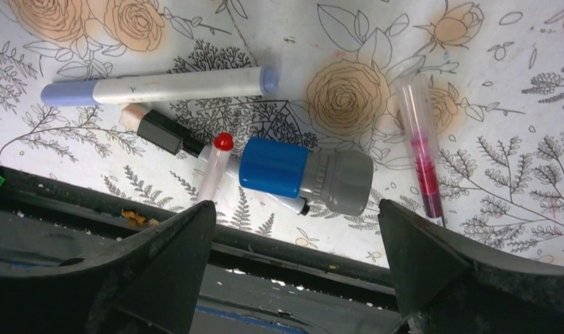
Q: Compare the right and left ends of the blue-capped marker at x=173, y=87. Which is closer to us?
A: Right
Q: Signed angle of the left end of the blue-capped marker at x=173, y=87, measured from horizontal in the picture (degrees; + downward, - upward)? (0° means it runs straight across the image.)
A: 4
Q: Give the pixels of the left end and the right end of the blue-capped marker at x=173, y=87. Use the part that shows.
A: x=40, y=97 and x=277, y=80
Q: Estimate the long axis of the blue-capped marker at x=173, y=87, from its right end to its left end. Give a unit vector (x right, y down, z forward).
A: x=-0.98, y=0.03, z=0.18
